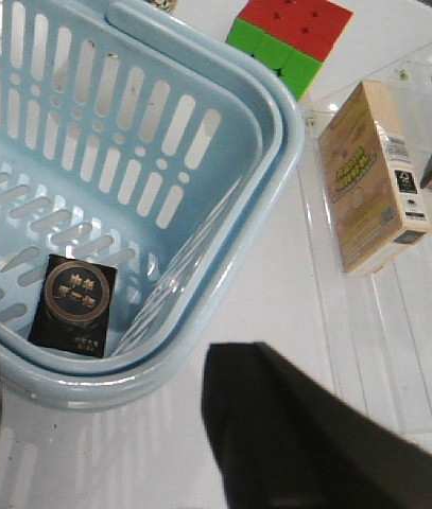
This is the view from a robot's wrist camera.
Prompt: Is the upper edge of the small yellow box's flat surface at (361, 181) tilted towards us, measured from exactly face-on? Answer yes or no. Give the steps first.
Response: Normal (right, down, forward): (-0.95, -0.11, -0.31)
Result: no

